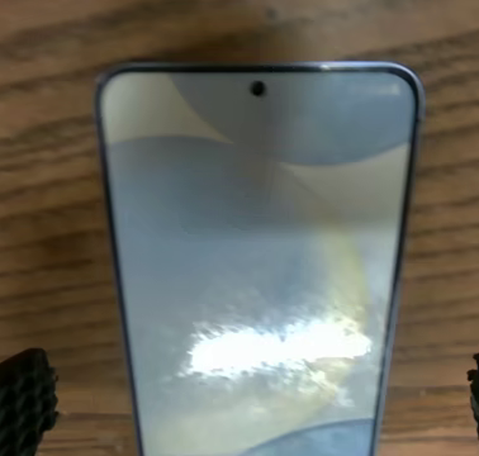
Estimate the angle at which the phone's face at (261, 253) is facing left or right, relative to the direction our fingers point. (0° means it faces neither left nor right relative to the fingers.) right by 1 degree
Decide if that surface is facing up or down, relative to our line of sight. down
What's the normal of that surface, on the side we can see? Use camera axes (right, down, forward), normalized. (-0.02, 0.32, -0.95)
